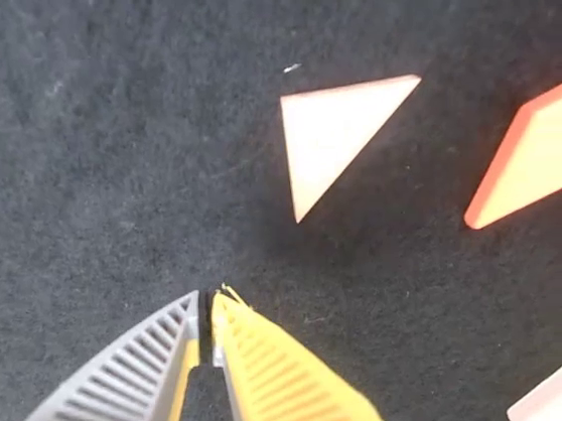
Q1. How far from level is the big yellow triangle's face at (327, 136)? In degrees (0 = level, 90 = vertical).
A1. 9 deg

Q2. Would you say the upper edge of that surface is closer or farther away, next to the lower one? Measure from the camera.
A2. closer

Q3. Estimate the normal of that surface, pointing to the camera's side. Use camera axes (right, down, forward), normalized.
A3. x=-0.04, y=0.50, z=-0.86

